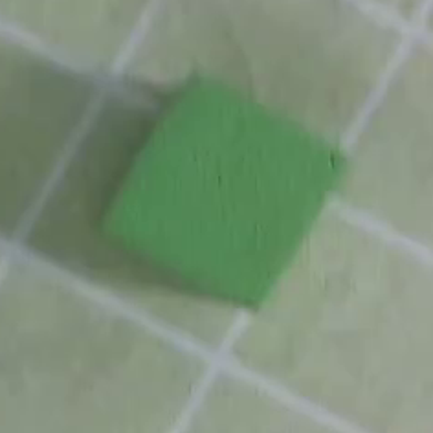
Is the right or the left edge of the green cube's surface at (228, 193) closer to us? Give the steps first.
Normal (right, down, forward): x=0.15, y=-0.06, z=-0.99
Result: left

